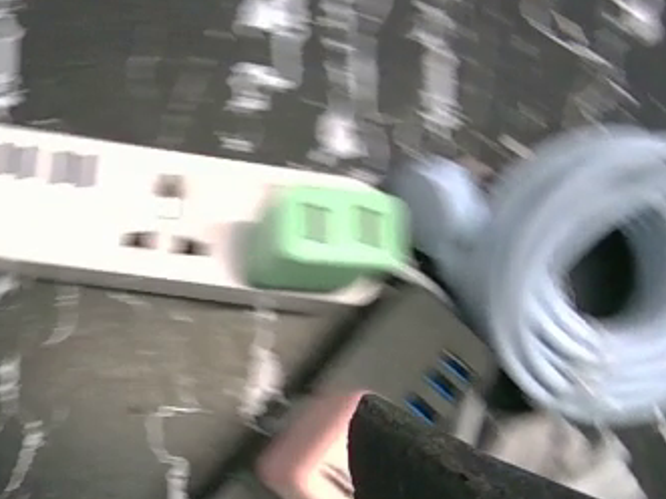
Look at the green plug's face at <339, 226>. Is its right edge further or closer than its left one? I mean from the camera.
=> Further
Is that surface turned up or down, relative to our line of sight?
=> Up
